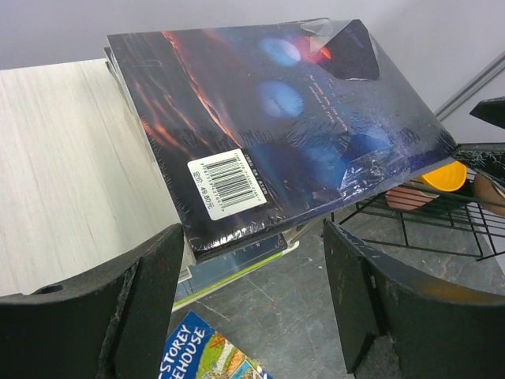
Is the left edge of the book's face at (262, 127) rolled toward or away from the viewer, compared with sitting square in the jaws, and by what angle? Toward the viewer by 16 degrees
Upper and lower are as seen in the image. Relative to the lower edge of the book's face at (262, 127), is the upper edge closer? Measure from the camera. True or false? False
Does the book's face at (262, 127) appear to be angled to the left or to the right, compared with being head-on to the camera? To the right
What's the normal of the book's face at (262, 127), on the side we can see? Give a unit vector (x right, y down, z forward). x=0.26, y=-0.47, z=-0.85
